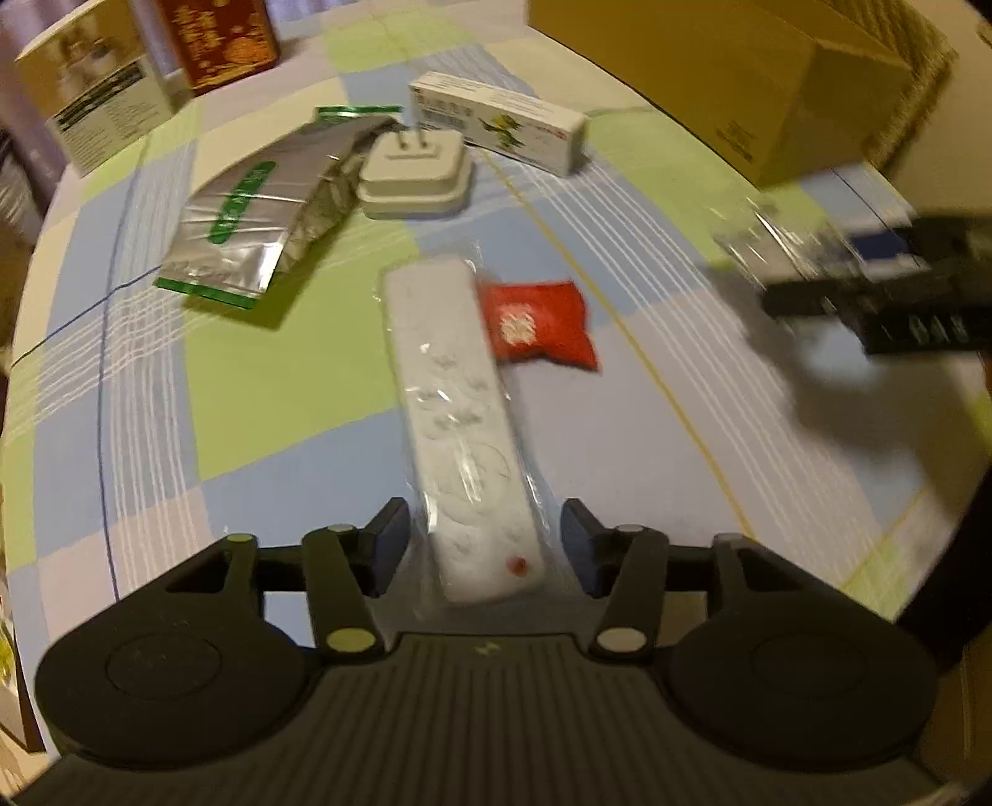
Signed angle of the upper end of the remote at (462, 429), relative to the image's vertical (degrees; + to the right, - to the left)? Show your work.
Ends: upper (424, 259); lower (502, 598)
Result: -13
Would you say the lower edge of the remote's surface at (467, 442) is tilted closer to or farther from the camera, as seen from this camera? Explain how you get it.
Normal (right, down, forward): [0.02, -0.38, -0.92]
Result: closer to the camera
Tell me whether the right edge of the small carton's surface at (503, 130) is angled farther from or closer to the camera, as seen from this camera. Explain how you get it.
Normal (right, down, forward): [-0.53, 0.78, -0.34]
Result: closer to the camera
